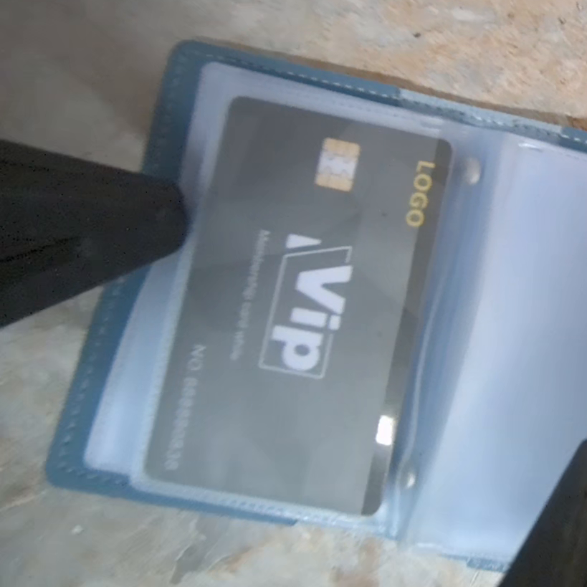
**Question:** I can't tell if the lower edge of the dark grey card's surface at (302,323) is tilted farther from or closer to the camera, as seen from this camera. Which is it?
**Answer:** farther

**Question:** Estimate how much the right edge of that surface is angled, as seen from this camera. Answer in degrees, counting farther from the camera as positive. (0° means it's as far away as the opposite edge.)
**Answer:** -34

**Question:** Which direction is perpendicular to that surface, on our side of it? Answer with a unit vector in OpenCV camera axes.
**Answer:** x=-0.56, y=0.11, z=-0.82

